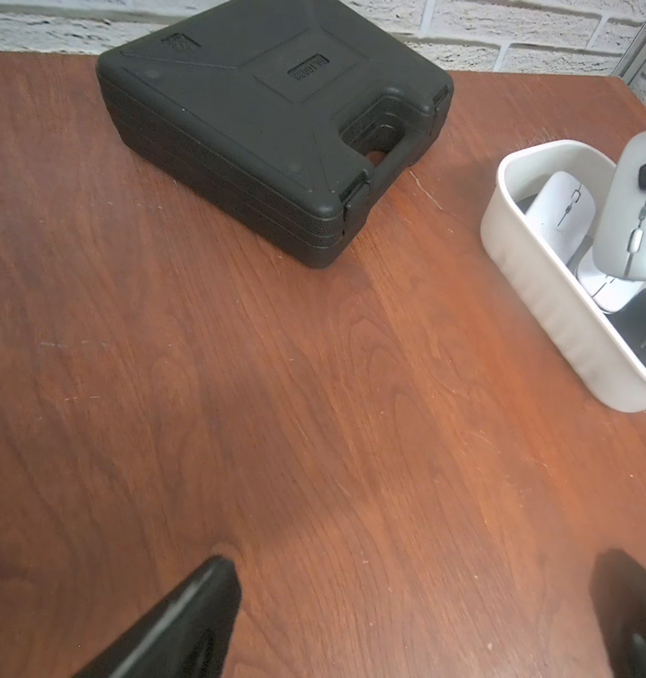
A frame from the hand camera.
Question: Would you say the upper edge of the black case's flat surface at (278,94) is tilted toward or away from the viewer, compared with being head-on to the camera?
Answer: away

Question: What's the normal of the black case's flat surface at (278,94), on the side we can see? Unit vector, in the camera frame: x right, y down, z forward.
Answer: (0.07, -0.45, -0.89)

